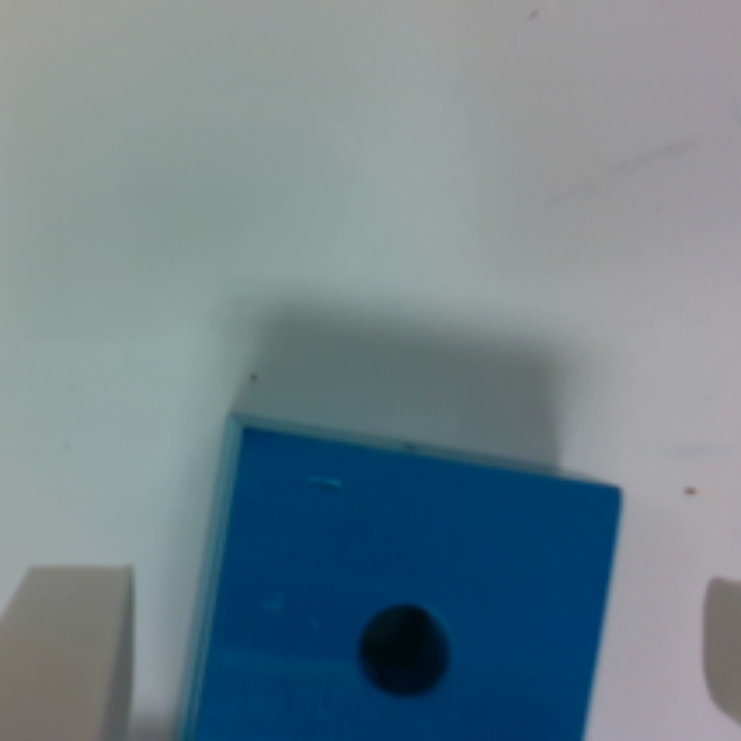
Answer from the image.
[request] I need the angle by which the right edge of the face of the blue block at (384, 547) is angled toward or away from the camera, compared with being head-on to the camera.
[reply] Away by 15°
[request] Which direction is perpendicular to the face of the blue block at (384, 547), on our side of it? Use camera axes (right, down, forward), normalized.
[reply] [0.24, 0.05, -0.97]
